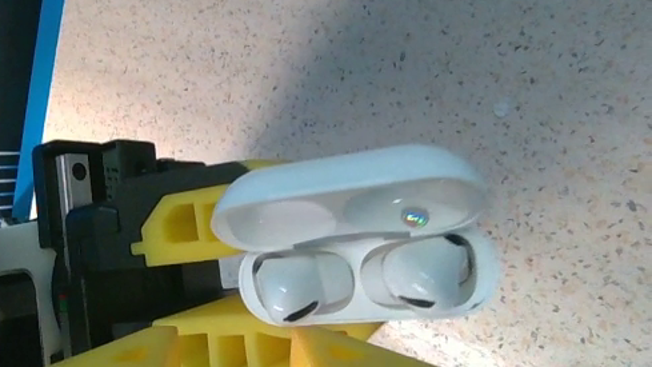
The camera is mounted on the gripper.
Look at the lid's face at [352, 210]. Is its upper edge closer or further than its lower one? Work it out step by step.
Normal (right, down, forward): x=-0.02, y=0.76, z=-0.65
Result: closer

